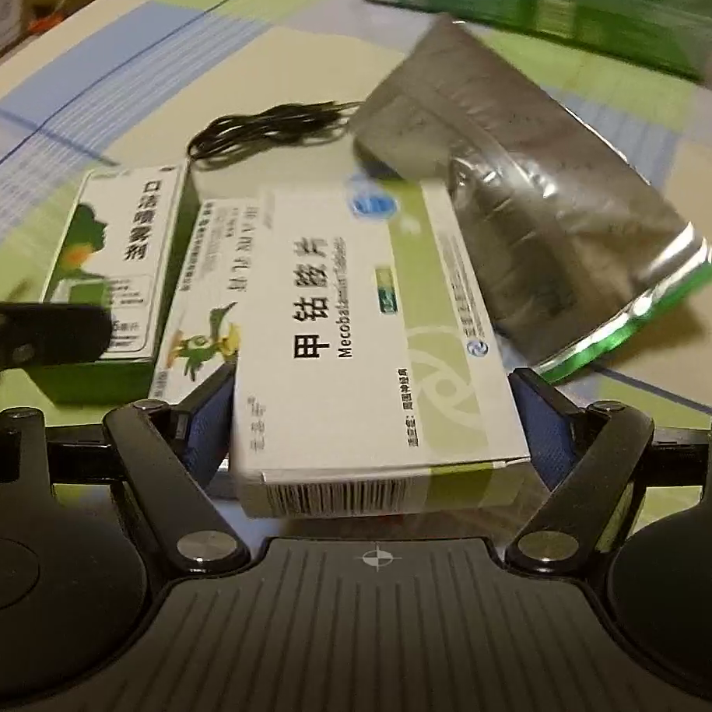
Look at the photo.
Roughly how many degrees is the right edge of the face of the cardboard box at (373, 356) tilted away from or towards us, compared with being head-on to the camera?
2° away
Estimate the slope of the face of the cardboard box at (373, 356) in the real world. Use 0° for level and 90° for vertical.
4°
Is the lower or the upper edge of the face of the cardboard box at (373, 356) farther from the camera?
upper
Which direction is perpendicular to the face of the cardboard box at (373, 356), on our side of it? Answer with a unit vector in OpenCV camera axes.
x=0.01, y=-0.52, z=-0.85
